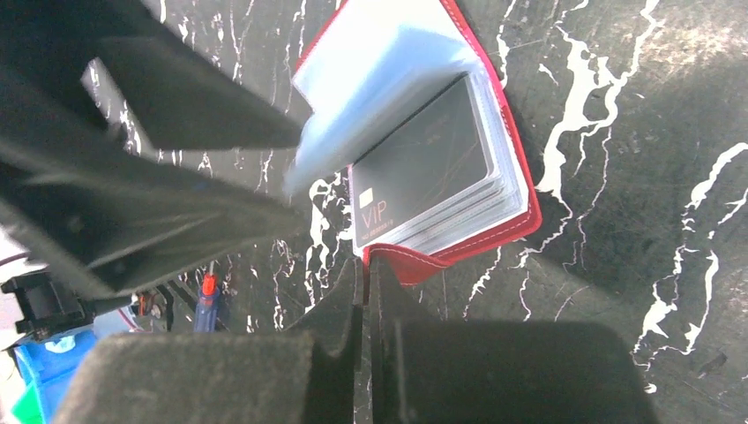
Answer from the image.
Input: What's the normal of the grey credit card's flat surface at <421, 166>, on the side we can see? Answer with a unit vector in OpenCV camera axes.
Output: [-0.73, -0.13, -0.67]
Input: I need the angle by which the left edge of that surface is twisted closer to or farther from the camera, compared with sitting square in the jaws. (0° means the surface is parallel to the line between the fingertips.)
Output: farther by 48 degrees
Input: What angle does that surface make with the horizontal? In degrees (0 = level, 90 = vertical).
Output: 22 degrees
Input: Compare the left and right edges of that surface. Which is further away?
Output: left
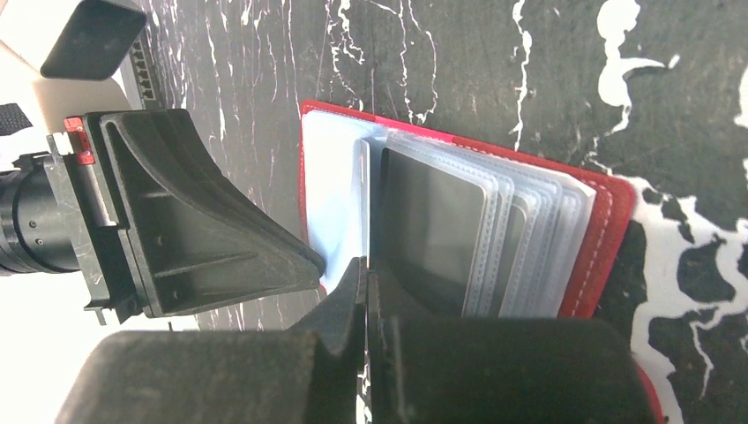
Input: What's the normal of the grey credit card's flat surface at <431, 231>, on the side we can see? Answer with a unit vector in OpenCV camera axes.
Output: [-0.82, 0.16, -0.55]
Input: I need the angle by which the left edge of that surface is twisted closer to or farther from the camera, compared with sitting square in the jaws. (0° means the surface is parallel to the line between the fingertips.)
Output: farther by 56 degrees
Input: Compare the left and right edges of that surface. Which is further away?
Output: left
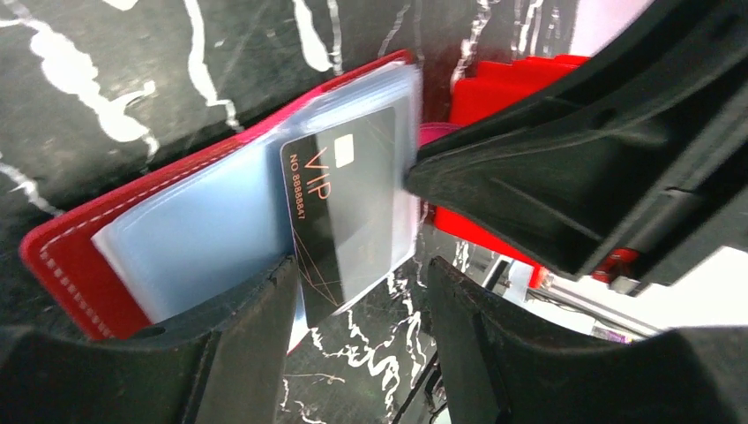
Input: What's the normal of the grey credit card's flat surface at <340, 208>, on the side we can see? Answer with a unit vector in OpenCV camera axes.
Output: [0.73, 0.36, -0.59]
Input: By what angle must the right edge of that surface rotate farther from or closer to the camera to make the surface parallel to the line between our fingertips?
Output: turn it closer to the camera by 46 degrees
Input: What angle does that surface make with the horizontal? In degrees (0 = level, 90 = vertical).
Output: 6 degrees
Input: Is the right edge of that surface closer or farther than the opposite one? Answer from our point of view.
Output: farther
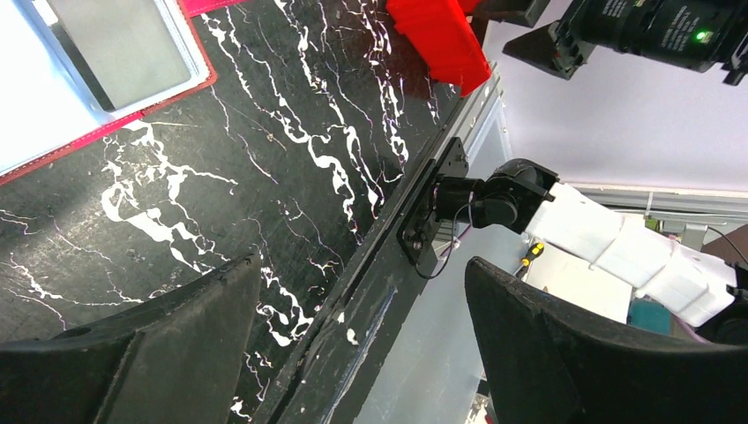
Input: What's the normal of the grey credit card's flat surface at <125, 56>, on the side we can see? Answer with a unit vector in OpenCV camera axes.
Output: [0.75, 0.15, -0.64]
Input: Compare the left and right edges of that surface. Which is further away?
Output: right
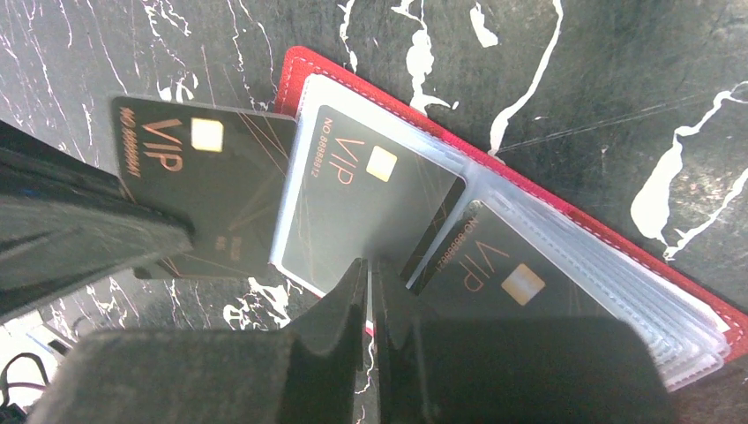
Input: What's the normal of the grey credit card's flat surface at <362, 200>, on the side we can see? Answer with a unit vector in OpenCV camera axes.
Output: [-0.49, 0.41, -0.77]
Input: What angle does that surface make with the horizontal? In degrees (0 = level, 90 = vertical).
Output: 1 degree
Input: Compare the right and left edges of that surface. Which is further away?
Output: left
